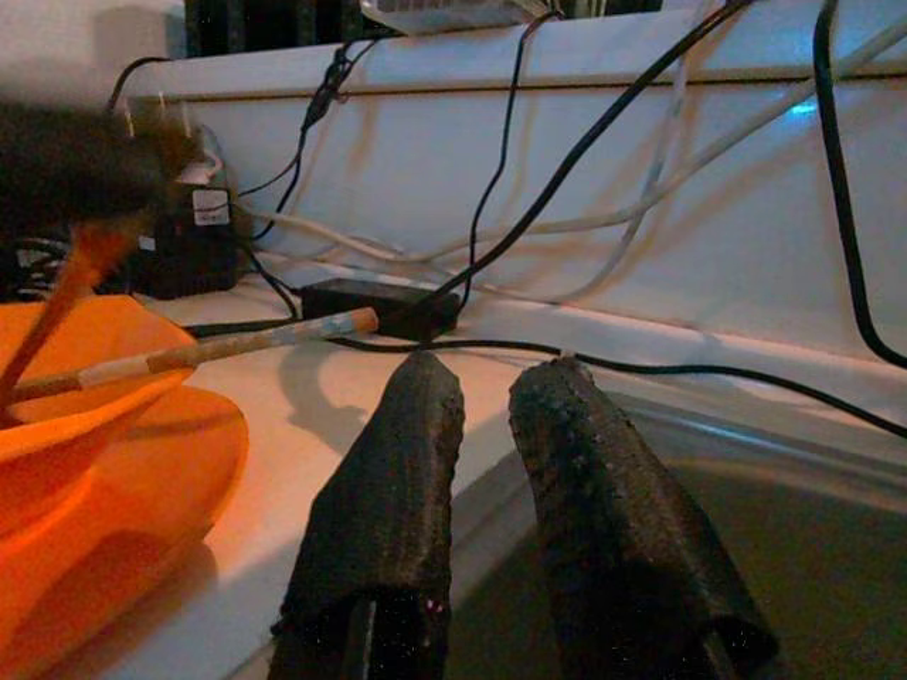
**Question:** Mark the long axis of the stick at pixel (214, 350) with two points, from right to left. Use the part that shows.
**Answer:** (377, 316) and (9, 393)

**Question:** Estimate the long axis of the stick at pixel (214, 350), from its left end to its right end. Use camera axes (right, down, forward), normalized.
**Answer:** x=0.98, y=-0.21, z=0.05

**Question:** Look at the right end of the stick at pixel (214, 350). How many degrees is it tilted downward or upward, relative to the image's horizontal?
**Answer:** Up by 12°.

